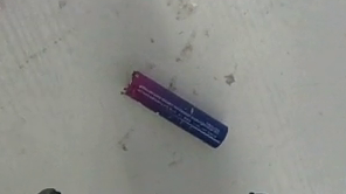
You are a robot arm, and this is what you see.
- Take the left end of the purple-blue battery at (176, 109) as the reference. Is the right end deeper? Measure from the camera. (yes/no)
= Yes
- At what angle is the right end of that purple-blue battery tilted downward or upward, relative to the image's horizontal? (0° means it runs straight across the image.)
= 32° down
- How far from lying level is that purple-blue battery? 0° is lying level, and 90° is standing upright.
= 1°
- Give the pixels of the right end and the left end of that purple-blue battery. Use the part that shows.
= (223, 139) and (128, 80)
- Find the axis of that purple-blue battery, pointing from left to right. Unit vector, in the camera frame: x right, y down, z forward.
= [0.83, 0.52, 0.19]
